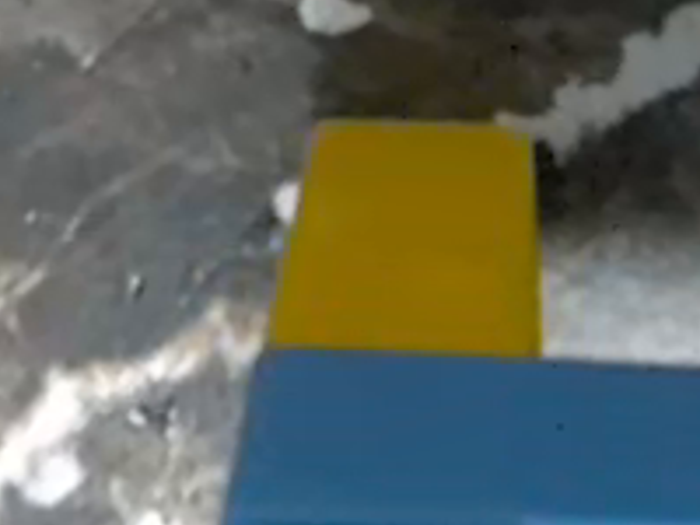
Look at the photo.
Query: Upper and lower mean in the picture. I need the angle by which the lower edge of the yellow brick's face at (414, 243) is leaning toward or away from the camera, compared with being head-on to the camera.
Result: 67° toward the camera.
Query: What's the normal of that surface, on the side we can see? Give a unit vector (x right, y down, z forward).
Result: x=0.04, y=-0.91, z=-0.40
